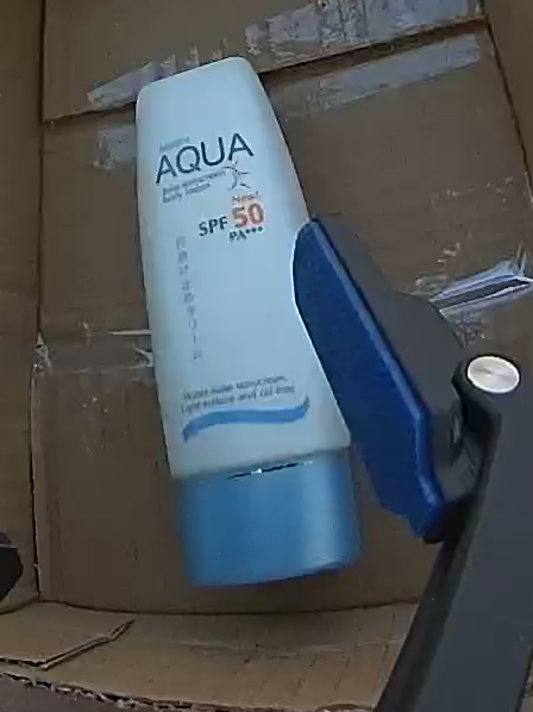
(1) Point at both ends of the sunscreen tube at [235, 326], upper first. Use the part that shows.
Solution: [190, 66] and [269, 583]
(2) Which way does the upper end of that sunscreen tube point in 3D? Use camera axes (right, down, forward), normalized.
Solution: [-0.17, -0.96, 0.22]
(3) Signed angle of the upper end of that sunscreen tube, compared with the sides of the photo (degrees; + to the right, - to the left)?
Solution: -9
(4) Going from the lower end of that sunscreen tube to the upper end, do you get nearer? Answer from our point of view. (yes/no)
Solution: no
